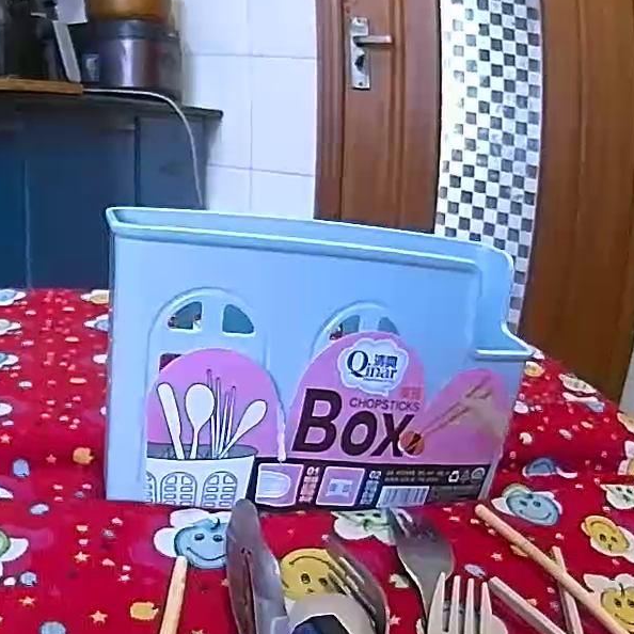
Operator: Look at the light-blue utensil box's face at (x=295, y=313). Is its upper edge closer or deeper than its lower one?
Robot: closer
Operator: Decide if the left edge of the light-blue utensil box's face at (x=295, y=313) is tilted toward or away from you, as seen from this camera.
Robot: toward
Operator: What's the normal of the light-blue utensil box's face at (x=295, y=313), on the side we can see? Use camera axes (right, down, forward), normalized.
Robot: (0.30, 0.25, -0.92)
